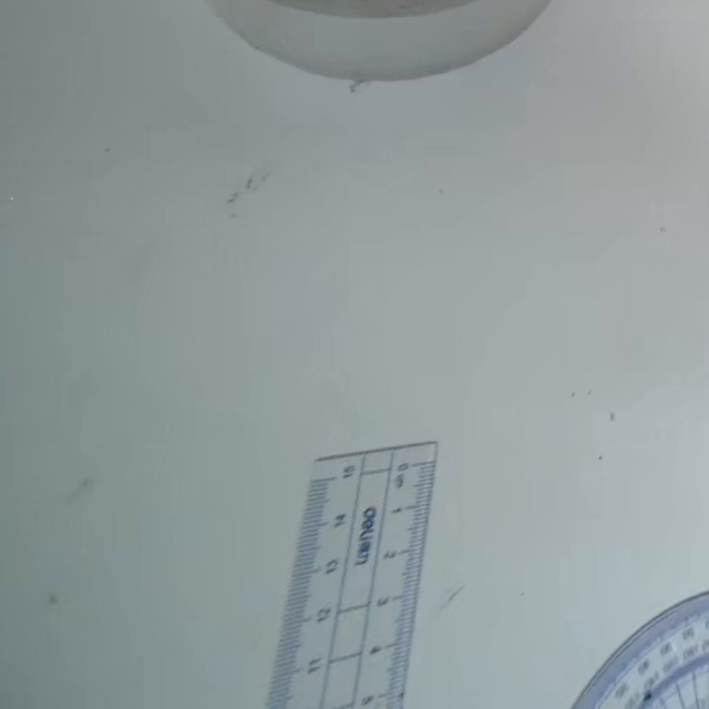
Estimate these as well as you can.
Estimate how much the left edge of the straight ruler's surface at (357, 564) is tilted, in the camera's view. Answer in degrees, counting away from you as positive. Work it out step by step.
Normal (right, down, forward): (-0.10, -0.12, -0.99)
Result: 5
